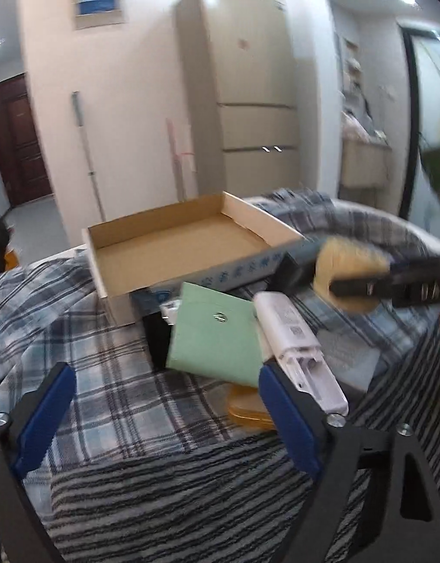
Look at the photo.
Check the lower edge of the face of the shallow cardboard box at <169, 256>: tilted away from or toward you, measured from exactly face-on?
Toward
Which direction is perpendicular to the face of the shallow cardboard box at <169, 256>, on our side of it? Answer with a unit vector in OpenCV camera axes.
[0.02, -0.77, -0.63]
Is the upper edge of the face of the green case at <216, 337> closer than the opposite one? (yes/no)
No
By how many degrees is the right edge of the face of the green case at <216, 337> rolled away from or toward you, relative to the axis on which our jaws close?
13 deg away
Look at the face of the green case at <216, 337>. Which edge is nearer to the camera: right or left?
Left
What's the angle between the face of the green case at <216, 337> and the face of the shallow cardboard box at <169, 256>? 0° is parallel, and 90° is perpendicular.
20 deg
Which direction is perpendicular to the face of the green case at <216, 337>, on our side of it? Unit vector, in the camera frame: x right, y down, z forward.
[0.35, -0.78, -0.51]
